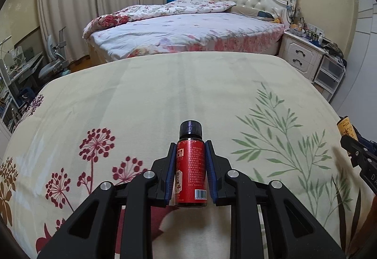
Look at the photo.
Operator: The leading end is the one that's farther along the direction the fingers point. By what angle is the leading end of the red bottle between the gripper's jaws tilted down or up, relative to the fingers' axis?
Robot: up by 35 degrees
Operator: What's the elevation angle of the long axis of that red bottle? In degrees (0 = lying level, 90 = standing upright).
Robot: 6 degrees
